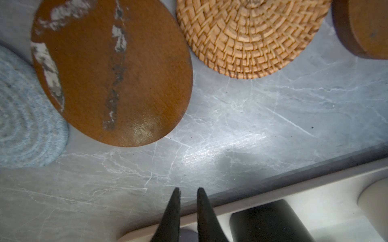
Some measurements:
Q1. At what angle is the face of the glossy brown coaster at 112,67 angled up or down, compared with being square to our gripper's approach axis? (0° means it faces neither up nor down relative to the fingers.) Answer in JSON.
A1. {"direction": "up", "degrees": 4}

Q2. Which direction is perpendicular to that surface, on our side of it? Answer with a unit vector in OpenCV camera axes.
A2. [0.09, 0.40, -0.91]

